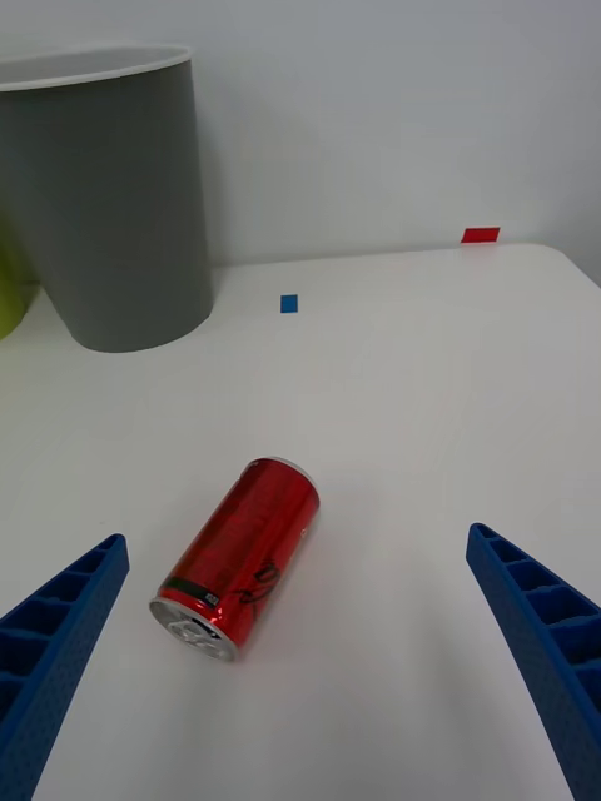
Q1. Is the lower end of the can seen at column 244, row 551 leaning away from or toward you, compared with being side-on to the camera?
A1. Toward me.

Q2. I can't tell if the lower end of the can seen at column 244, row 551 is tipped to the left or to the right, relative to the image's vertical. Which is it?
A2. To the left.

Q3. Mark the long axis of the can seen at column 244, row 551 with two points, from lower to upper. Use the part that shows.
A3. column 187, row 644 and column 295, row 467

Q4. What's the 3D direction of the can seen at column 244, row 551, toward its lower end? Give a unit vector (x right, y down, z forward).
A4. (-0.42, 0.61, -0.67)

